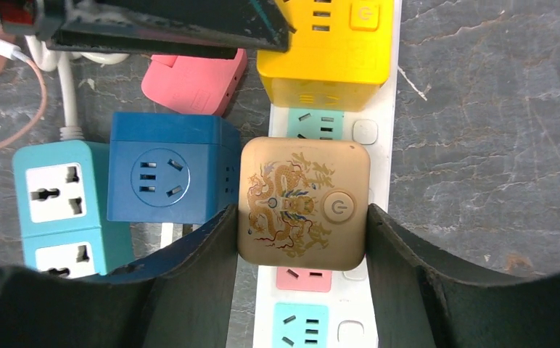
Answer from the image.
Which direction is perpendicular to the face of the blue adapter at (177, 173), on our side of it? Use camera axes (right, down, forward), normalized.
[-0.07, -0.02, -1.00]
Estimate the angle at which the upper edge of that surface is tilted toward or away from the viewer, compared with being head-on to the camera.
1° away.
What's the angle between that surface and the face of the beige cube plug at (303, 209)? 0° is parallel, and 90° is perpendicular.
3°.
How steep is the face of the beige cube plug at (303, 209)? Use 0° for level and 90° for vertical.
3°.
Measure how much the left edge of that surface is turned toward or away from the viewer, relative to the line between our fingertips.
2° away.
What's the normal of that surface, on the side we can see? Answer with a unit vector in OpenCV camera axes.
[-0.12, -0.03, -0.99]
